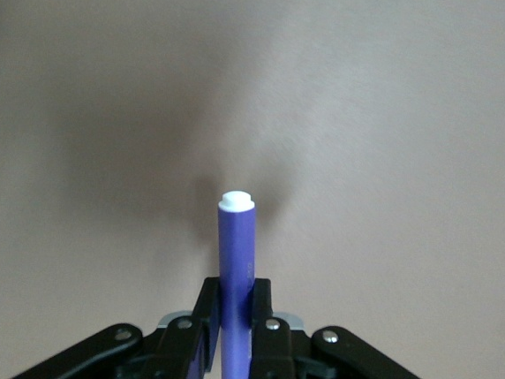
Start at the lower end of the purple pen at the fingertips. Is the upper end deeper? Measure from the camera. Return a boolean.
false
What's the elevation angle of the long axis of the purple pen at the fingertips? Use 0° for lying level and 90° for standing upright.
2°
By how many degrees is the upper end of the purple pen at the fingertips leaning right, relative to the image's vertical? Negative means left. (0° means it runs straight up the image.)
1
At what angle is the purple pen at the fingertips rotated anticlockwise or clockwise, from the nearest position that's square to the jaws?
clockwise by 3°
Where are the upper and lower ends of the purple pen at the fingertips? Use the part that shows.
(238, 191) and (235, 378)
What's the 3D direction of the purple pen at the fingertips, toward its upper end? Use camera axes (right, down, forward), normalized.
[0.02, -0.97, -0.25]
